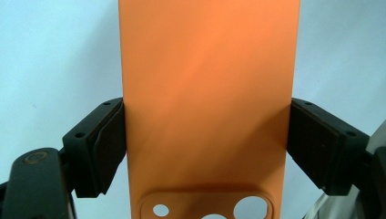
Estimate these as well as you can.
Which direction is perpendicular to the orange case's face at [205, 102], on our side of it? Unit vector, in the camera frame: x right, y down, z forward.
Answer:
(0.01, 0.18, -0.98)
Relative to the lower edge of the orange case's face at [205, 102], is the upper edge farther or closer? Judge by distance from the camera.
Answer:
Closer
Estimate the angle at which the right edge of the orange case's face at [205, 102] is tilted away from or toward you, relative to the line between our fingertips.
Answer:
Away from me by 1°
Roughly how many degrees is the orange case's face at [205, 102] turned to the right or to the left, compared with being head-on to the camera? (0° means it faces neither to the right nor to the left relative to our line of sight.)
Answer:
To the right by 4°
